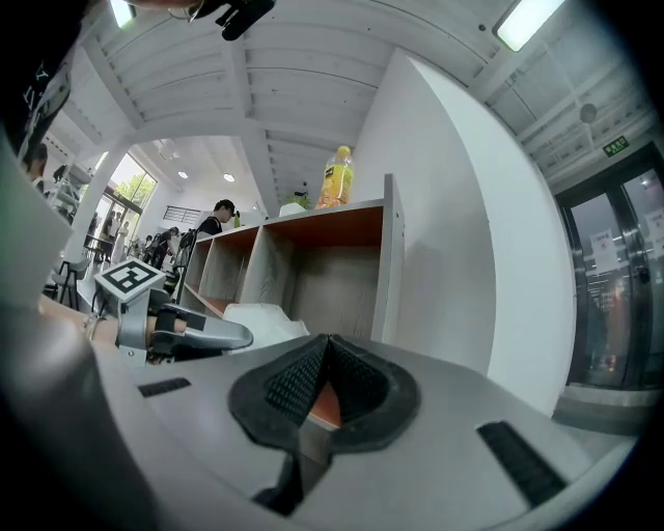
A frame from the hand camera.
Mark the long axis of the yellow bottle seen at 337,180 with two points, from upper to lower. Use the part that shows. 345,146 and 330,212
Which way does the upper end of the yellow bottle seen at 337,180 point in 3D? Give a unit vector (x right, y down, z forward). [0.18, -0.96, 0.20]
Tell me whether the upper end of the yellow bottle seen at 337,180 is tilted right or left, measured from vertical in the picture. Right
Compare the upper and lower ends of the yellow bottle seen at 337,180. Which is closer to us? The lower end
